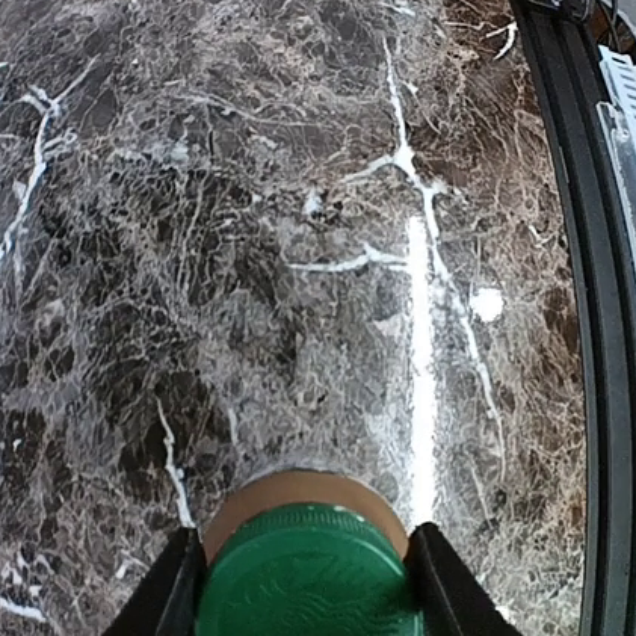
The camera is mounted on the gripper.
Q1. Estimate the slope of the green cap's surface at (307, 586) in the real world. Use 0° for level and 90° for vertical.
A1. 9 degrees

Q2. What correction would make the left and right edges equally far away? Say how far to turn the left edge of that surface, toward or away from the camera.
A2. Turn it away from the camera by 1 degree

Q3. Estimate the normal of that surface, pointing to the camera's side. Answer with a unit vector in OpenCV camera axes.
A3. x=0.04, y=-0.15, z=-0.99

